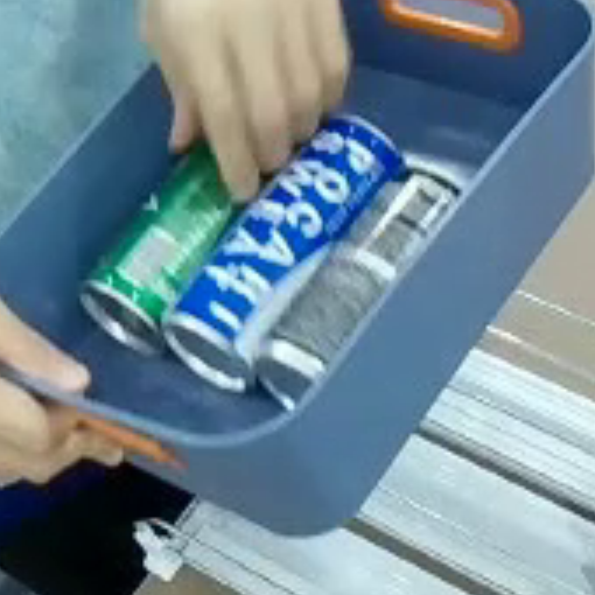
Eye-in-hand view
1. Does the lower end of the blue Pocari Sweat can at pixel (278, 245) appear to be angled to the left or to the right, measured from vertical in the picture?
To the left
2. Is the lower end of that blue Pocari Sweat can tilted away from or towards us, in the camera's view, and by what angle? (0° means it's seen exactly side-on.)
27 degrees towards us
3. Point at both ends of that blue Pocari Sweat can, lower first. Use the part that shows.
(183, 364) and (376, 127)
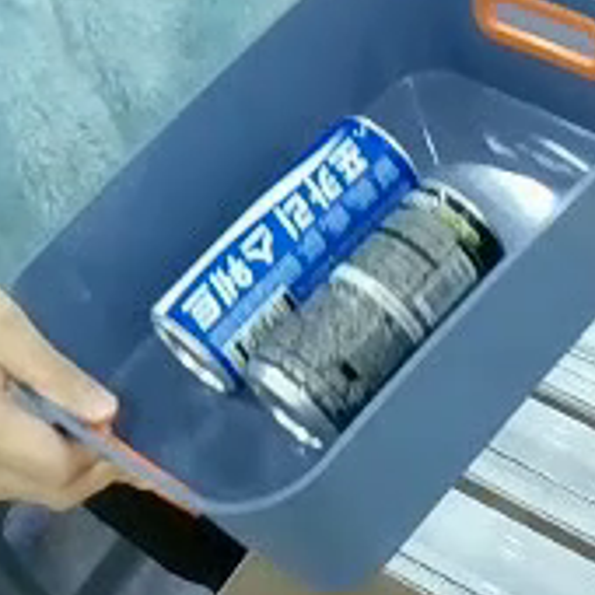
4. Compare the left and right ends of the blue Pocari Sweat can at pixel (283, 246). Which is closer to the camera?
The left end
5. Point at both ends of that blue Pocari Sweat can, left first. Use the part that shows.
(172, 351) and (397, 144)
